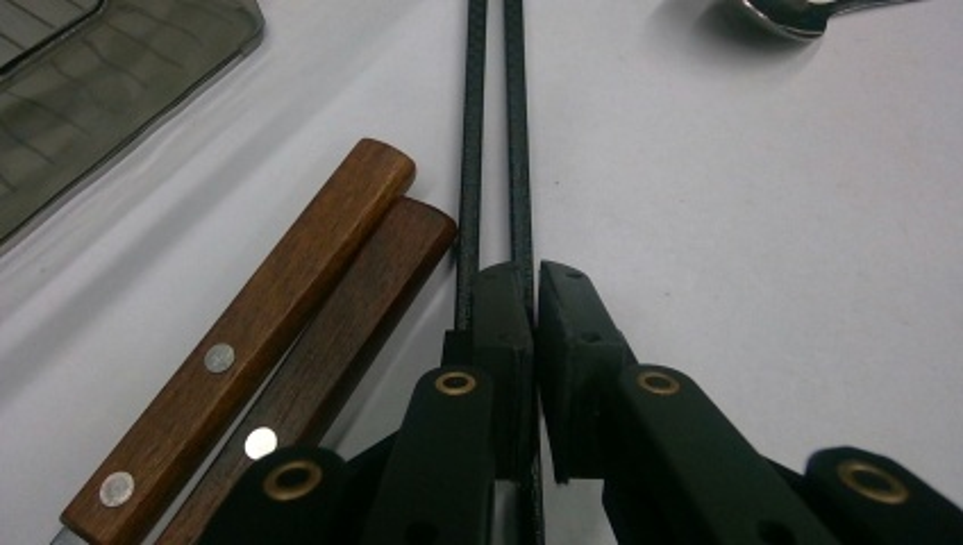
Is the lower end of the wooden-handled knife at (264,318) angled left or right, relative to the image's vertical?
Left
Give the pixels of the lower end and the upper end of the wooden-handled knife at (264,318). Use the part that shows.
(89,542) and (396,148)
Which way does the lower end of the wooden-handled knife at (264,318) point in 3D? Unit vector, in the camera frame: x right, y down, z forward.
[-0.49, 0.80, -0.35]
